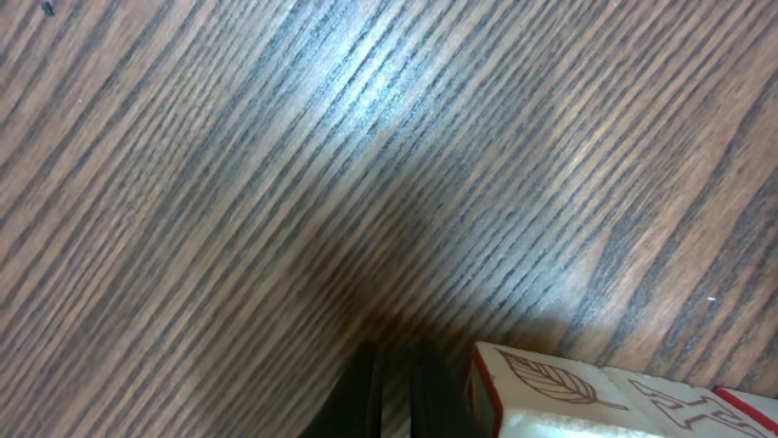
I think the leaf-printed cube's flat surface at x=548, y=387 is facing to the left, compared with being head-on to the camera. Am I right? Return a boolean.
false

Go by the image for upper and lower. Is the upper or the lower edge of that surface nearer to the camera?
lower

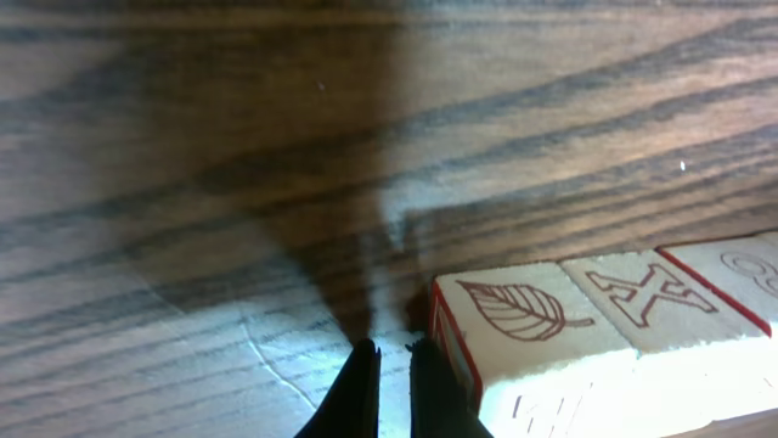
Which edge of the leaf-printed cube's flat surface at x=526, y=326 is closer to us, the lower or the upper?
lower

